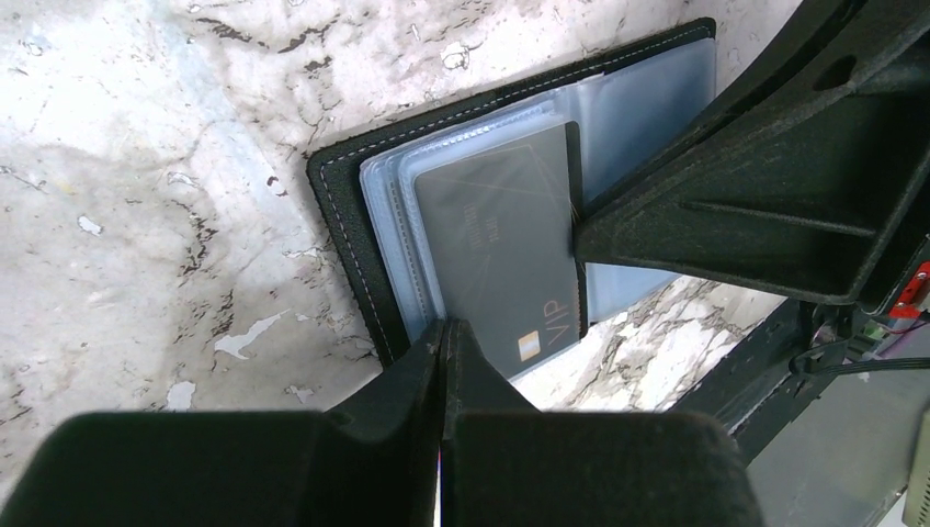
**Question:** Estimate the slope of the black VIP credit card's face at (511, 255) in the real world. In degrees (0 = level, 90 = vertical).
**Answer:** 1°

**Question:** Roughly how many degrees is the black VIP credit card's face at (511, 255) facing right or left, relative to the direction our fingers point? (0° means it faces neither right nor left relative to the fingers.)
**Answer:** right by 32°

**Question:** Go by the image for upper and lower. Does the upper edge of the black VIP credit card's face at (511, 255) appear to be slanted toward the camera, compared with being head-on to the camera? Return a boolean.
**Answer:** true

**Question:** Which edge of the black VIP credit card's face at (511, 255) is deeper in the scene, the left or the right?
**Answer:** right

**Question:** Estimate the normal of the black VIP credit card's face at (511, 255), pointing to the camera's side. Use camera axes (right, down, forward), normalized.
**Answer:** x=0.49, y=0.30, z=-0.82

